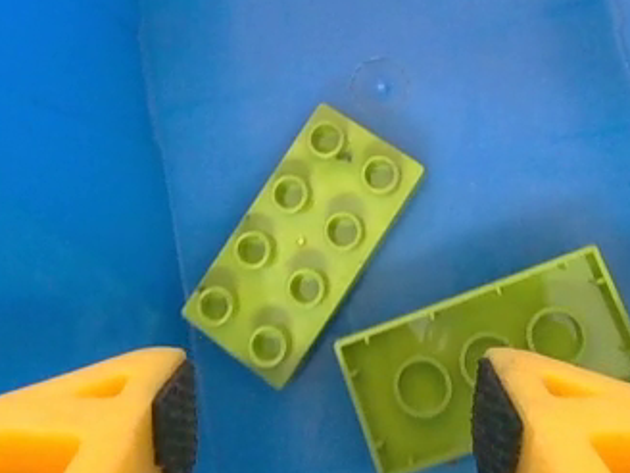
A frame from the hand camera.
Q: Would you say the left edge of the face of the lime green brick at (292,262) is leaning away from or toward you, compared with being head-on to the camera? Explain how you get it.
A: Normal (right, down, forward): x=-0.20, y=-0.03, z=-0.98
Result: away
